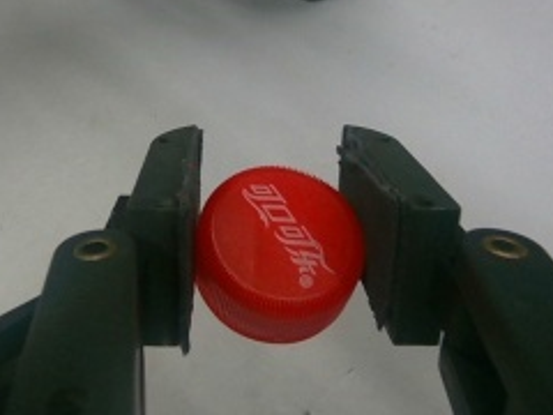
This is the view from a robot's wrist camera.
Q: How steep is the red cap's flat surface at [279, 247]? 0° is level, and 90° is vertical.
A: 11°.
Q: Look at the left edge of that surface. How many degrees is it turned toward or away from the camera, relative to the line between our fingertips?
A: Toward by 3°.
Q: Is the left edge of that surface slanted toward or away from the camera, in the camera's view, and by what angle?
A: Toward by 9°.
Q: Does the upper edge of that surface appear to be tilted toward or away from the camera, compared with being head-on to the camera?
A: Away.
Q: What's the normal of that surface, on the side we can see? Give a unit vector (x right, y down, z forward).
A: x=0.13, y=-0.51, z=-0.85
